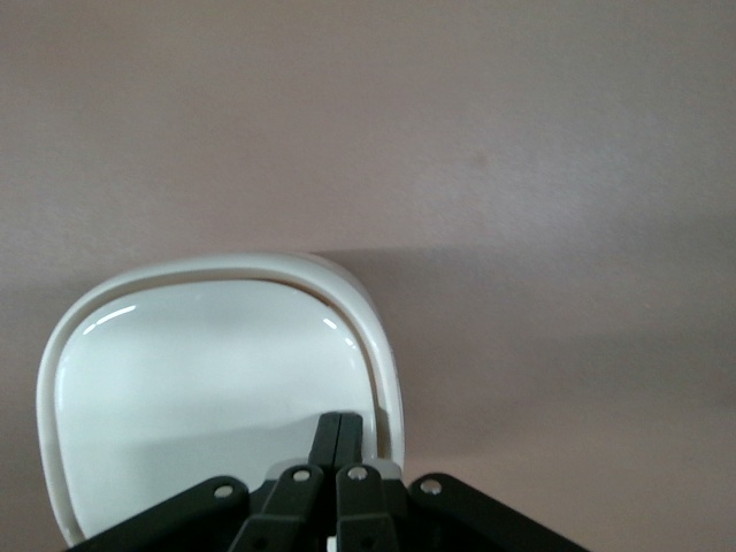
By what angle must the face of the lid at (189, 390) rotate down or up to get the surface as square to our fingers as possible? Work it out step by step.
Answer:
Normal (right, down, forward): [-0.01, 0.18, -0.98]
Fingers: [0.02, -0.13, 0.99]
Result: Turn it 3° up.
